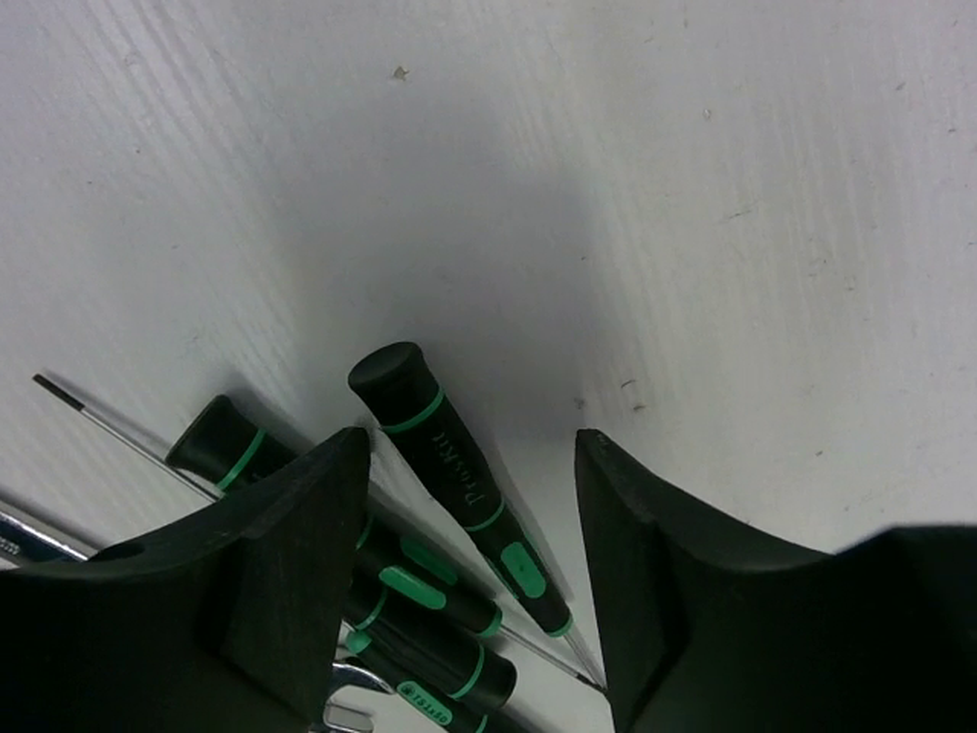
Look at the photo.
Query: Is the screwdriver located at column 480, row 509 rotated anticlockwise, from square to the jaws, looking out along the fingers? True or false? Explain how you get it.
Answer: Ends: upper column 372, row 353; lower column 600, row 681
Axis, lower to upper (right, down, forward): (-0.45, -0.77, -0.45)
Fingers: (0.00, -0.77, 0.64)
Result: true
